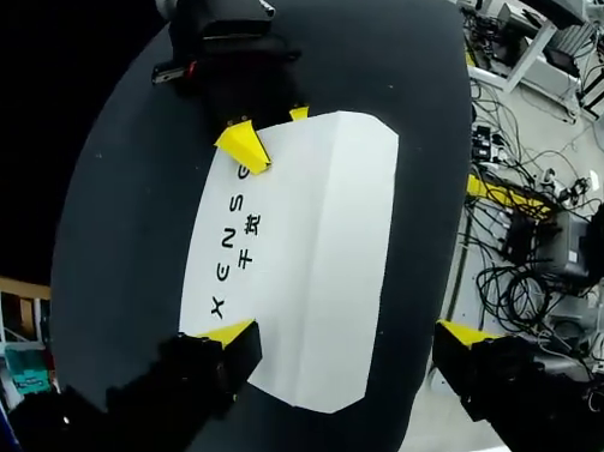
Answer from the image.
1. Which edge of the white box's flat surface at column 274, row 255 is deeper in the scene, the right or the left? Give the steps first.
Normal (right, down, forward): [-0.57, -0.23, -0.79]
Result: left
